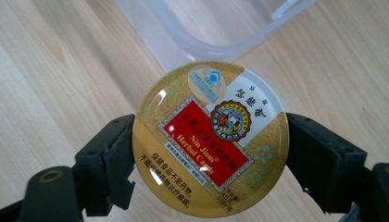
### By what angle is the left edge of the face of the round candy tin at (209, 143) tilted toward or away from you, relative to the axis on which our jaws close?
0 degrees

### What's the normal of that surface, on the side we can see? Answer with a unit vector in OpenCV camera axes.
(0.01, -0.02, -1.00)

